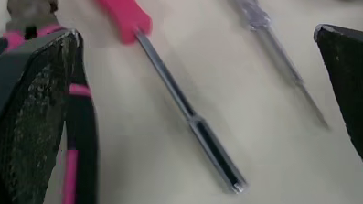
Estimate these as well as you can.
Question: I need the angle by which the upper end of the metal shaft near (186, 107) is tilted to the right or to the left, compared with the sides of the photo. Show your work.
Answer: Ends: upper (137, 32); lower (241, 191)
Result: 33 degrees left

